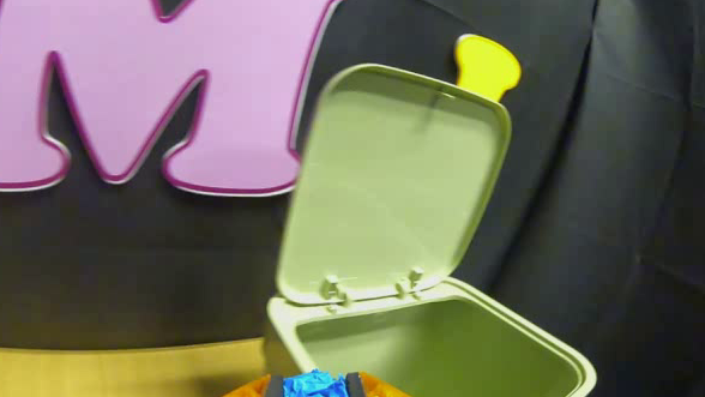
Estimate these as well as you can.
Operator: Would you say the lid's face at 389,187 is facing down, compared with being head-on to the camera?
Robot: yes
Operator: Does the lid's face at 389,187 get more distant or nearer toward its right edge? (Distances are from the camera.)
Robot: more distant
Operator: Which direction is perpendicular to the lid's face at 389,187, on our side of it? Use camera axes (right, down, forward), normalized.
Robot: x=0.51, y=0.33, z=-0.79
